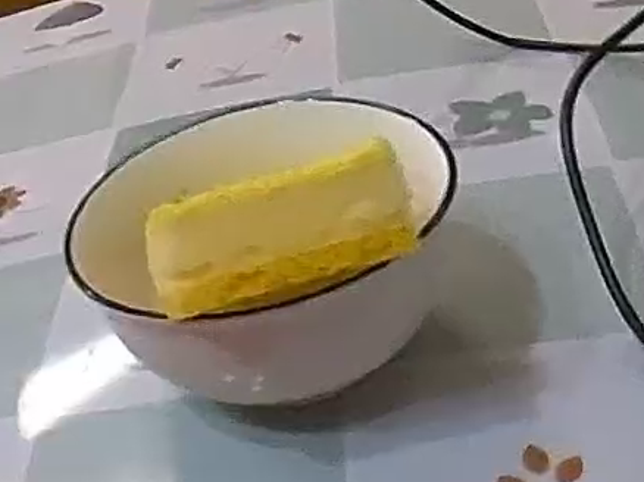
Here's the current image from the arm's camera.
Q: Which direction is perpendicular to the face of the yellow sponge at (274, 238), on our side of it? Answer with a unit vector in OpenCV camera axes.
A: x=-0.09, y=0.06, z=-0.99
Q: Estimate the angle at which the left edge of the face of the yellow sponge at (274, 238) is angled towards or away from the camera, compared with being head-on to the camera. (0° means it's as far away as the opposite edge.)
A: 8° away from the camera
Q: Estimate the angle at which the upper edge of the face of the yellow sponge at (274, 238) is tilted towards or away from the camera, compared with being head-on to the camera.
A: 3° towards the camera
